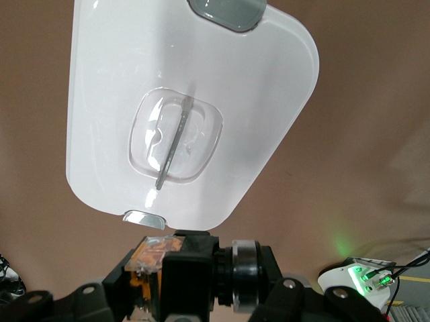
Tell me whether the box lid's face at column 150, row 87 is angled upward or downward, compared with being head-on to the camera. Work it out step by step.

Normal (right, down, forward): (0.00, 0.64, -0.77)
Result: down

